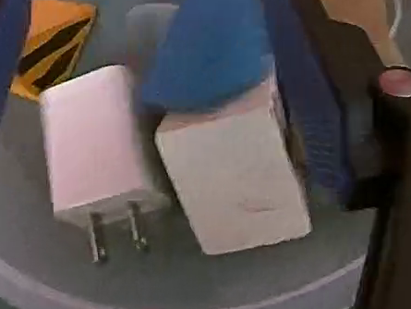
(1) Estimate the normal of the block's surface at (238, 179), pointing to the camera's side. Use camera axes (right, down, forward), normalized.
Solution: (-0.15, 0.45, -0.88)
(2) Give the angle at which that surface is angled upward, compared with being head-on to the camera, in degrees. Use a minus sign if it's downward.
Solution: -30
